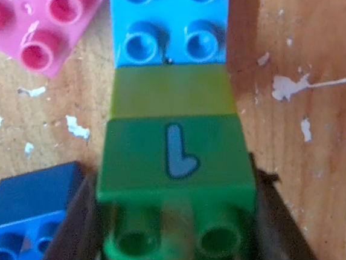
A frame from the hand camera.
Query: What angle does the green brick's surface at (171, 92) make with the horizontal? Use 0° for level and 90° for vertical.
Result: 86 degrees
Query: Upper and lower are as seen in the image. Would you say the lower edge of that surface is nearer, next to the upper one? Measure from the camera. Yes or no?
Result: Yes
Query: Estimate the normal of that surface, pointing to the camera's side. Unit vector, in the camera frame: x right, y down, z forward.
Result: x=-0.01, y=-0.69, z=-0.72
